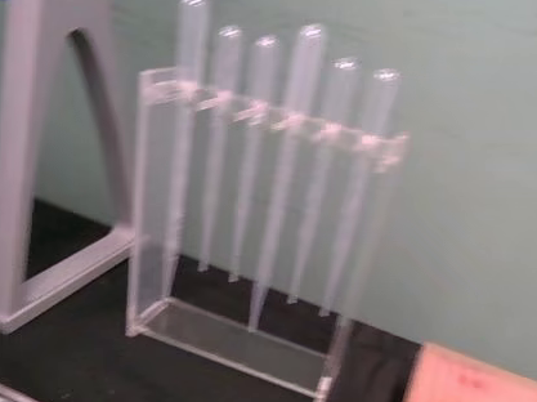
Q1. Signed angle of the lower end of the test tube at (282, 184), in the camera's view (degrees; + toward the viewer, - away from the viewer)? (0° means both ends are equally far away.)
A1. -25

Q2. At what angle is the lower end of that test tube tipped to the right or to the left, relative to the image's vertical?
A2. to the left by 11 degrees

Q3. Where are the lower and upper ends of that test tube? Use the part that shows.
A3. (253, 331) and (314, 24)

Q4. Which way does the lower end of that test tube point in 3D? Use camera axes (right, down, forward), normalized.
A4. x=-0.17, y=0.89, z=0.41

